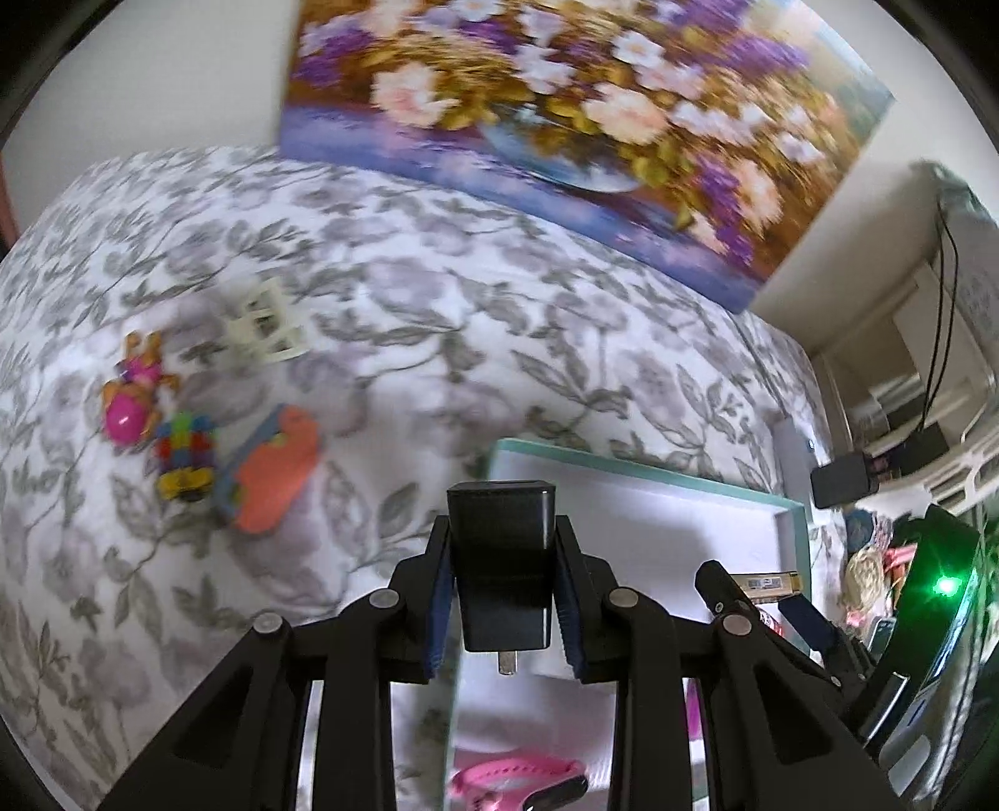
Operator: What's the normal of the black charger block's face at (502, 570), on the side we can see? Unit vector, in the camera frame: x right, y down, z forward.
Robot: (0.11, -0.08, -0.99)
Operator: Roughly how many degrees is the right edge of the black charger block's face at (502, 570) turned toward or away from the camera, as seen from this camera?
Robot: 7° away
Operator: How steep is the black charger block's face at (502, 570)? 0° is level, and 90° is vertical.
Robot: 26°
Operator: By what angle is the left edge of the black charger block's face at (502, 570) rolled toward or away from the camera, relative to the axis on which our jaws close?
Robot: 5° toward
